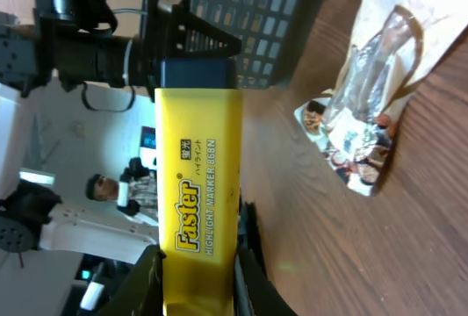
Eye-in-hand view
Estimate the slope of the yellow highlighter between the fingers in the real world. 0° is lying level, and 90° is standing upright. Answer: 12°
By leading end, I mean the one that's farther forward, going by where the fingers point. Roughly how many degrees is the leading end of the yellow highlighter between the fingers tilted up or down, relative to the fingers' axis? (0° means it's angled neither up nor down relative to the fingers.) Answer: 74° up
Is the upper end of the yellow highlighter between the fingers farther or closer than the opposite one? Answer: closer
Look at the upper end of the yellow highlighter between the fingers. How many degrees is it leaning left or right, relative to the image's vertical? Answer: 0°
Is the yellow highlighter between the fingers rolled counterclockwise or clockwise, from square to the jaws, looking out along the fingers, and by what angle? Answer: 0°
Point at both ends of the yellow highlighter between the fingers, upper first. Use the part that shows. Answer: <198, 81> and <199, 315>
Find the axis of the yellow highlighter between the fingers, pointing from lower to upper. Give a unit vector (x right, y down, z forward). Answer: [0.02, -0.99, -0.15]
